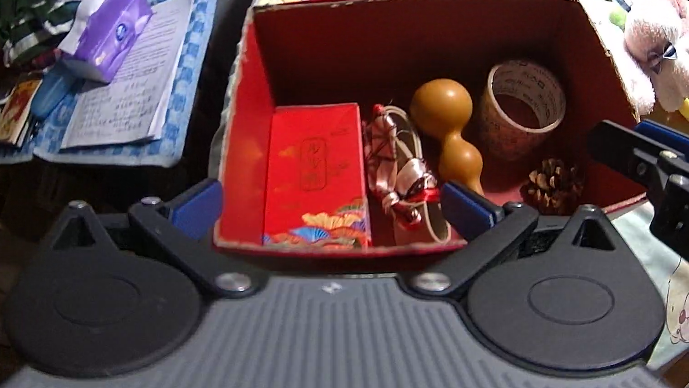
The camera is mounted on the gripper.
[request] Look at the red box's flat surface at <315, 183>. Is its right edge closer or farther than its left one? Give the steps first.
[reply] Normal (right, down, forward): [-0.12, -0.28, -0.95]
Result: closer
